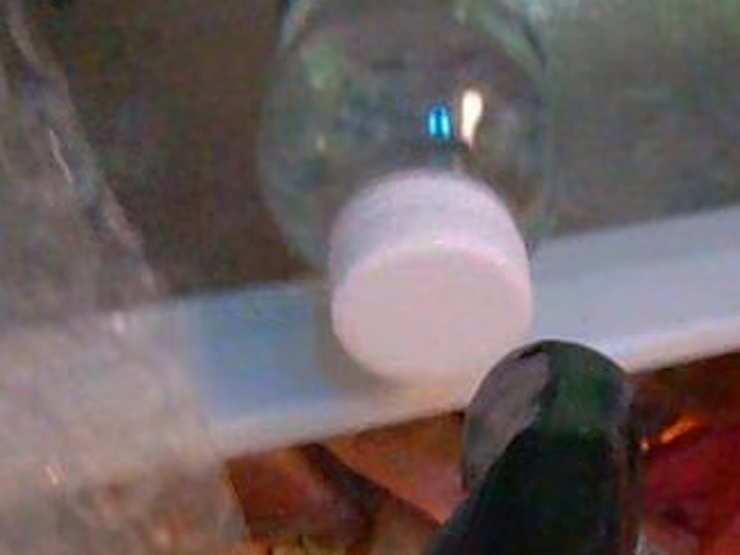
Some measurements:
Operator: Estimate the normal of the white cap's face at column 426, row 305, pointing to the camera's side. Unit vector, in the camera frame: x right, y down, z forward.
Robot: x=0.01, y=0.46, z=-0.89
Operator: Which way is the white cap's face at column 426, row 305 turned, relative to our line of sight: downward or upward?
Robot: Downward
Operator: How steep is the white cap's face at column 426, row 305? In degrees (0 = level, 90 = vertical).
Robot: 71 degrees
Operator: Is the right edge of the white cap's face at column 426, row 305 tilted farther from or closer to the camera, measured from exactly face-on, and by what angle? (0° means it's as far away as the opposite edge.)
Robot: 4 degrees farther from the camera
